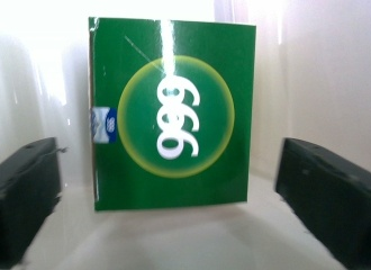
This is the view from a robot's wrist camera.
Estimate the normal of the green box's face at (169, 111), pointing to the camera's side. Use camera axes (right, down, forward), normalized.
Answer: (0.29, 0.13, -0.95)
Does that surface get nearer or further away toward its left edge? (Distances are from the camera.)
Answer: Nearer.
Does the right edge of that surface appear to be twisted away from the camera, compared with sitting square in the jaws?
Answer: Yes.
